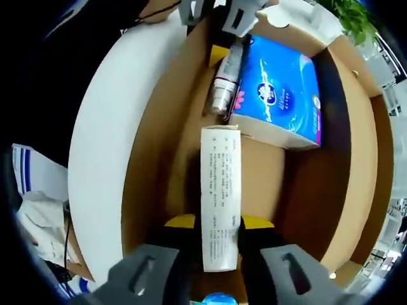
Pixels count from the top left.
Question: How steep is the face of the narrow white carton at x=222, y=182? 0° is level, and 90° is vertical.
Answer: 1°

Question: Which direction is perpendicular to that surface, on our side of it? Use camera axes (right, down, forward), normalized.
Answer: x=-0.07, y=-0.11, z=-0.99

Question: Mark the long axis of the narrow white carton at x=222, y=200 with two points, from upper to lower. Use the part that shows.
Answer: x=223, y=126 and x=219, y=272

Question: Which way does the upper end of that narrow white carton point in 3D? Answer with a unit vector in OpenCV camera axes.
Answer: x=0.02, y=-0.99, z=0.13

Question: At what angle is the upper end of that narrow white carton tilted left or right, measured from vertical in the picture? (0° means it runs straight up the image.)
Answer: 2° right

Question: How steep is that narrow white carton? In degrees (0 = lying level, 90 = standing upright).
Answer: 1°

